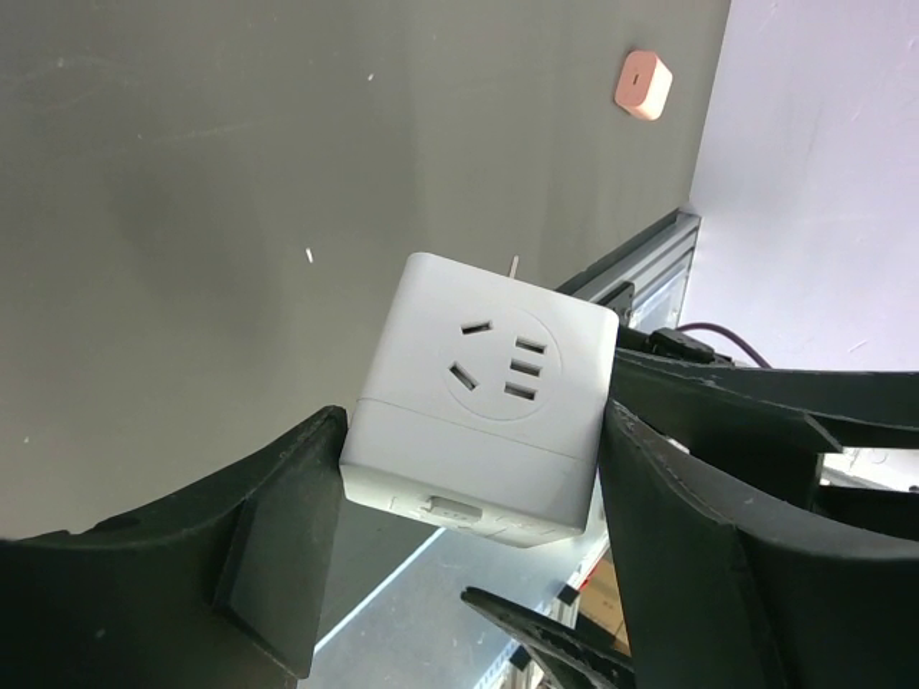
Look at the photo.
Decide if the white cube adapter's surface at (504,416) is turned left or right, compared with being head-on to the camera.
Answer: Right
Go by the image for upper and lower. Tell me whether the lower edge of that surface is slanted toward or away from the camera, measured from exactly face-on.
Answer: Toward
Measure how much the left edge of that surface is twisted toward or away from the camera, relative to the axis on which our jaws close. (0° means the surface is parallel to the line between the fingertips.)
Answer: 11° toward
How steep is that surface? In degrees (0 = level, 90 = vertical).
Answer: 62°
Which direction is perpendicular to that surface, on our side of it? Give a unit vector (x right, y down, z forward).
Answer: [0.17, -0.42, -0.89]
